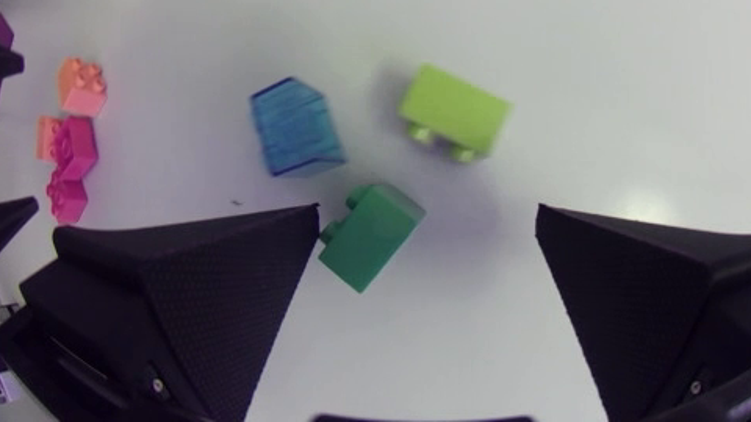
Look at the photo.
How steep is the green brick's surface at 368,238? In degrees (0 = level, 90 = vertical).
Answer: 5°
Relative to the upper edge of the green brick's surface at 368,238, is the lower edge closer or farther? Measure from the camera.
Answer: farther
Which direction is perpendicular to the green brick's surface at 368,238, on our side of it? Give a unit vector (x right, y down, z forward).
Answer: [-0.15, 0.16, -0.98]
